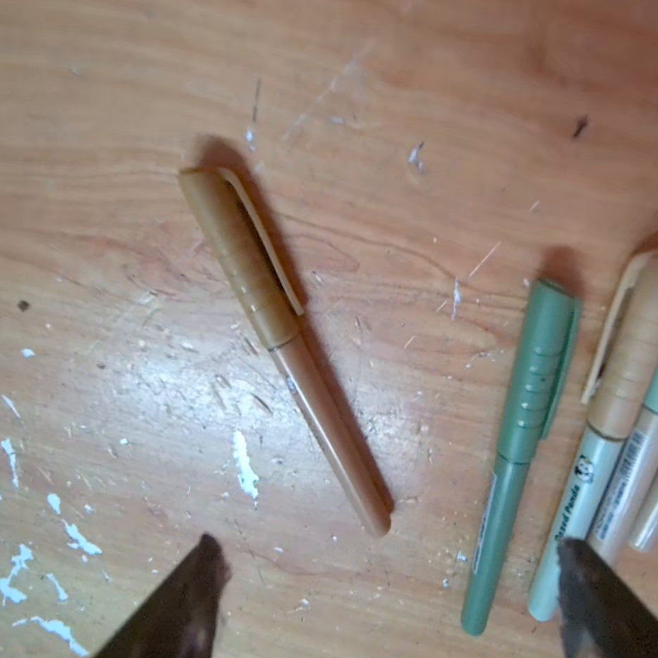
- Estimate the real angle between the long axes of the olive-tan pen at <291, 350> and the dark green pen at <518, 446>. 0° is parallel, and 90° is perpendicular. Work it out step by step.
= Ends: upper <195, 165>; lower <386, 533>
Axis, lower to upper (right, down, forward): x=-0.44, y=-0.85, z=-0.27
Other ends: upper <562, 283>; lower <467, 632>
Other axis, lower to upper: x=0.09, y=-0.90, z=-0.42
Result: 33°.
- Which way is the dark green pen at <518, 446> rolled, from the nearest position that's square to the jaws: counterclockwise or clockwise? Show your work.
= Ends: upper <562, 283>; lower <467, 632>
Axis, lower to upper (right, down, forward): x=0.09, y=-0.90, z=-0.42
Fingers: x=0.10, y=-0.51, z=0.86
Result: CW.
